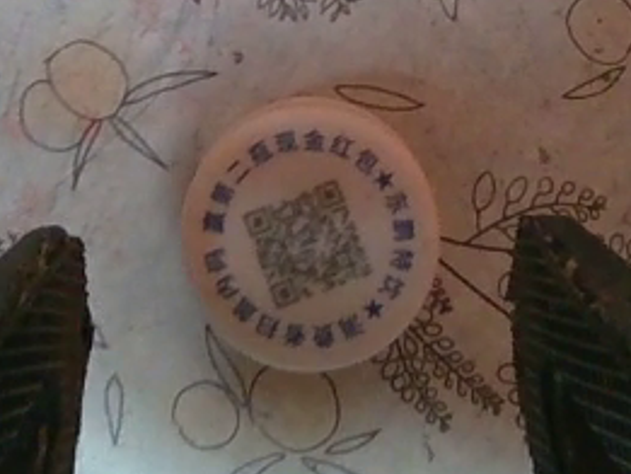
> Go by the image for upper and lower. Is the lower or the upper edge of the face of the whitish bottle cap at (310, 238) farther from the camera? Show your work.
Normal (right, down, forward): x=0.00, y=0.18, z=-0.98
Result: Lower.
